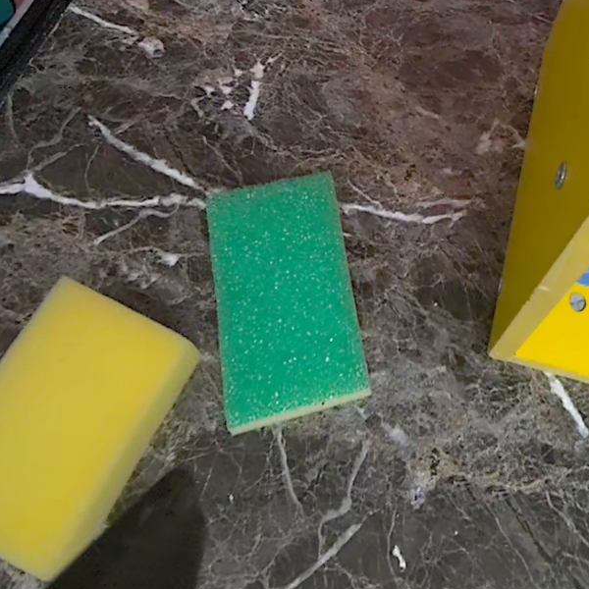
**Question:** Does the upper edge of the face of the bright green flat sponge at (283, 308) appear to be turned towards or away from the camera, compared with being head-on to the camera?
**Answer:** away

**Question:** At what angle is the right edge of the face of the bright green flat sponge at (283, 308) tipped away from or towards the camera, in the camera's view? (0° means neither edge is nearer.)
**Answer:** 5° towards

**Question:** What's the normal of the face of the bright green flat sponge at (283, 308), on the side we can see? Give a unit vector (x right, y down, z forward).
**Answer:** x=-0.07, y=-0.28, z=-0.96

